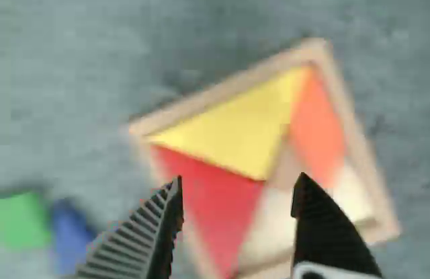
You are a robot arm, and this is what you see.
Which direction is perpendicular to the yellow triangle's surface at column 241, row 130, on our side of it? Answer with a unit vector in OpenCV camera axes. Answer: x=-0.05, y=0.18, z=-0.98
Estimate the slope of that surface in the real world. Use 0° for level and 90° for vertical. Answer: 2 degrees
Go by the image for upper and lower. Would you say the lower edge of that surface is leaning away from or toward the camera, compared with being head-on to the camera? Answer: Away
